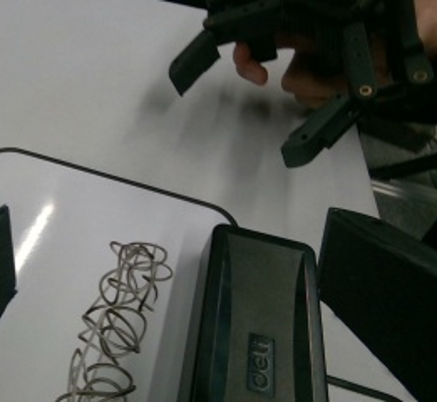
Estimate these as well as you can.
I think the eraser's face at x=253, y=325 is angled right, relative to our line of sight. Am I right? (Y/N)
Y
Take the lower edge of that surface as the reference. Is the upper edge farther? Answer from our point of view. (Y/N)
Y
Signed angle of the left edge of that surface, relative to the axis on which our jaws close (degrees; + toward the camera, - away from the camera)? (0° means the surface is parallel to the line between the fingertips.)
5
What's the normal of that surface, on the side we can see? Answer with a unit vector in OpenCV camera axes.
x=0.26, y=-0.64, z=-0.72
